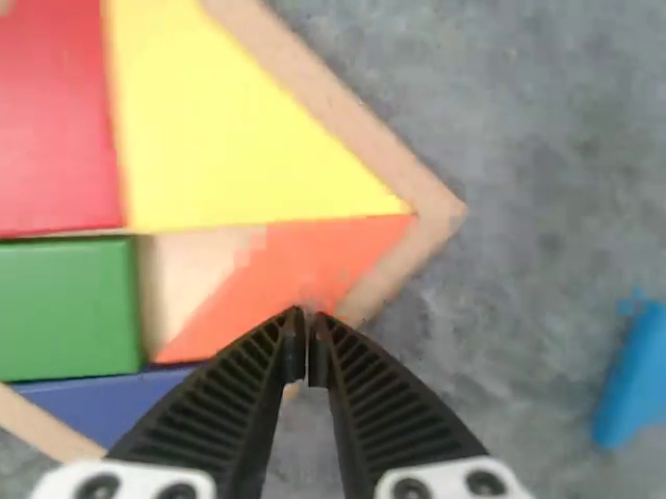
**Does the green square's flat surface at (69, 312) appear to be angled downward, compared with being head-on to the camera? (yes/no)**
yes

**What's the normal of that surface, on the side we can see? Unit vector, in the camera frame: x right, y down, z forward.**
(0.07, 0.25, -0.97)

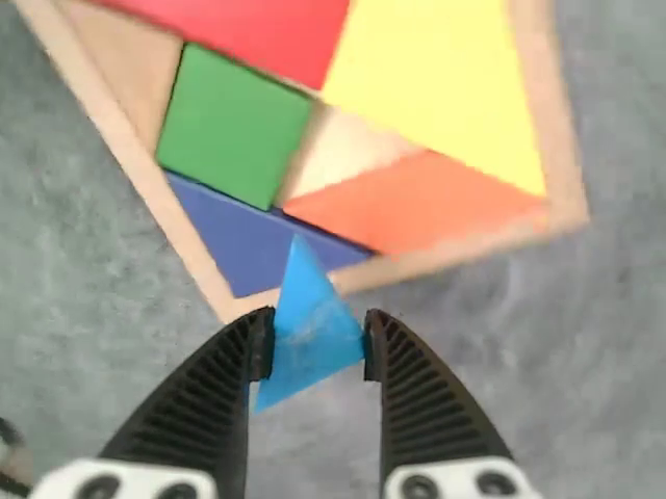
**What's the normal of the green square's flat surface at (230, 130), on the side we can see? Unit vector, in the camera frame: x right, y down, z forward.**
(-0.10, 0.48, -0.87)

